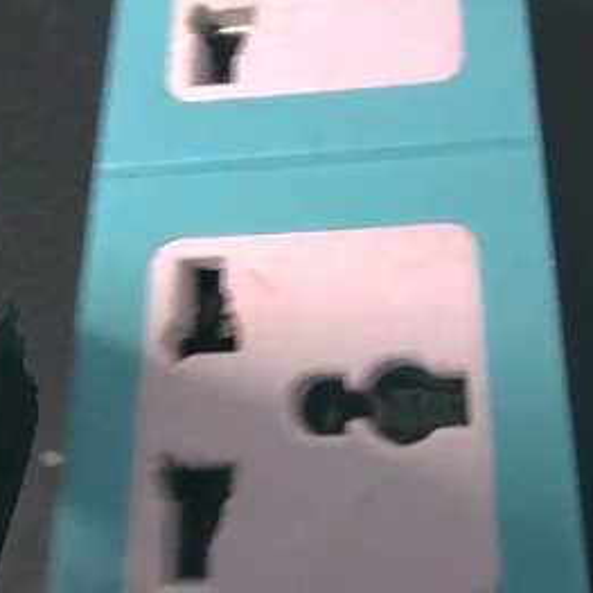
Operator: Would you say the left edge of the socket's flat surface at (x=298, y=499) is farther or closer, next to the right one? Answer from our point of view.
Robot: Farther
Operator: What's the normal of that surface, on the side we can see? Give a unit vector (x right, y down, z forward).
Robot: (-0.25, -0.20, -0.95)
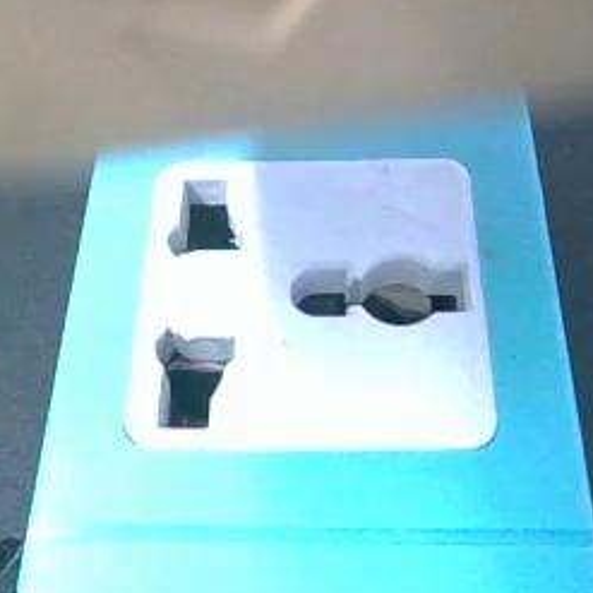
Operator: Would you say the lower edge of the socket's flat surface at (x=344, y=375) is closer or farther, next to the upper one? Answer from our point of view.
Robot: Closer
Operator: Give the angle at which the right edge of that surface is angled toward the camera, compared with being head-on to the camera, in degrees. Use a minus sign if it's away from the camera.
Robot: 3
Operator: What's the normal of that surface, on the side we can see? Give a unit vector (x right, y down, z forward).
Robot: (-0.09, -0.53, -0.84)
